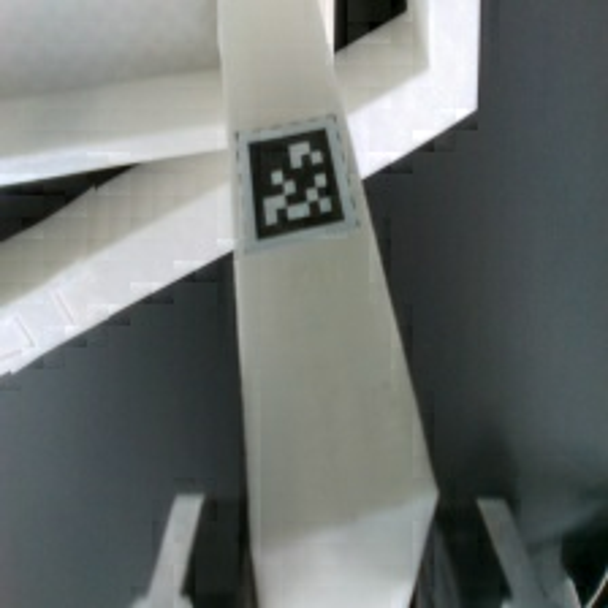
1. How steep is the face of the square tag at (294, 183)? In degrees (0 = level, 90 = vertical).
84°
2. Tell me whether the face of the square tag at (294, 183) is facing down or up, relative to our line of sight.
up
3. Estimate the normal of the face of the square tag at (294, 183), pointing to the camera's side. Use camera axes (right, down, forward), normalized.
(-0.02, -0.64, -0.77)
